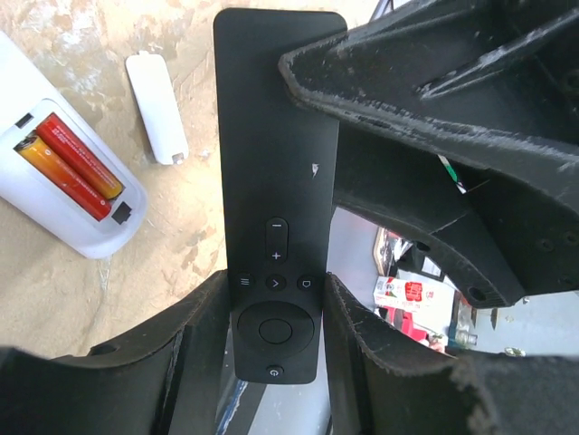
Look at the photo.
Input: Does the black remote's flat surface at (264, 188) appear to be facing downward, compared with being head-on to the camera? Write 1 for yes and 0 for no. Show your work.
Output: Normal (right, down, forward): [-0.03, 0.45, -0.89]
Result: 1
